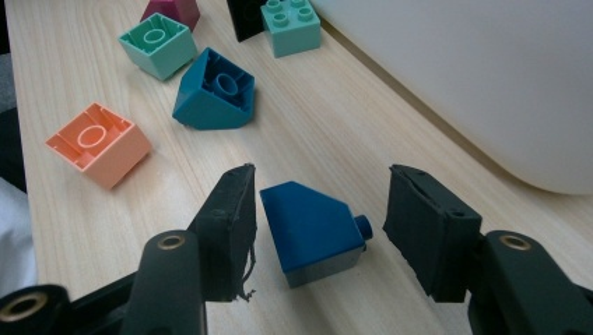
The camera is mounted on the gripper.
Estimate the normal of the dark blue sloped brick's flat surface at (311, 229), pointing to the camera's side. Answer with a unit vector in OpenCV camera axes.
[-0.07, -0.50, -0.86]
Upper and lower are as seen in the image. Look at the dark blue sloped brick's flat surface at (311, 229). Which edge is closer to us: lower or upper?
lower
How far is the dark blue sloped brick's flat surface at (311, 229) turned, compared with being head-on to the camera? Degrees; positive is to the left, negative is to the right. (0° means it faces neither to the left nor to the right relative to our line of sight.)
1
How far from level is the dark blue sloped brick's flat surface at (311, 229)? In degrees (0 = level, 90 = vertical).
1 deg
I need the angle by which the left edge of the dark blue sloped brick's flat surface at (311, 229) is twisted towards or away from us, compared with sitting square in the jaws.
away by 4 deg
